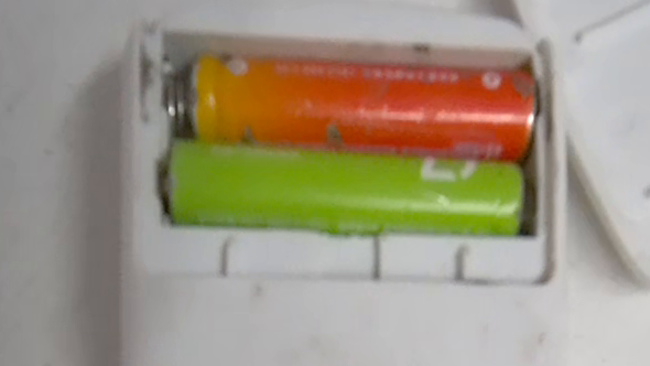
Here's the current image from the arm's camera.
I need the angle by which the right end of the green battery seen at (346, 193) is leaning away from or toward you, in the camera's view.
2° away
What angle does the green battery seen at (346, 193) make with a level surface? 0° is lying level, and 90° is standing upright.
6°
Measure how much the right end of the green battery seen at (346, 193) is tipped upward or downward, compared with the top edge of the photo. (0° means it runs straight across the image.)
4° down
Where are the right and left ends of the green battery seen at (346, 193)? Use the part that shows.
(524, 204) and (165, 181)
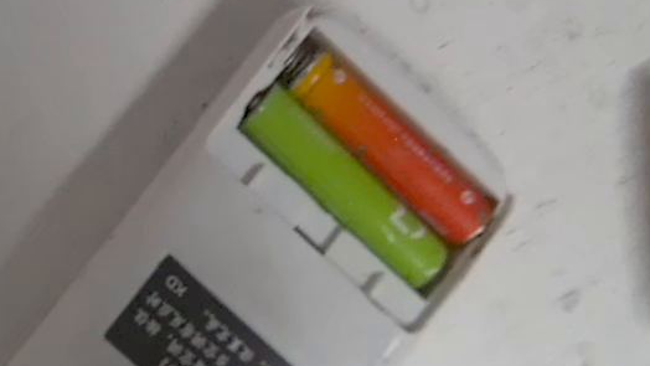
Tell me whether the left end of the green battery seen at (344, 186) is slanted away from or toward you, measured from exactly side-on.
Toward
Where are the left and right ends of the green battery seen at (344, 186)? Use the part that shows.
(256, 100) and (437, 275)
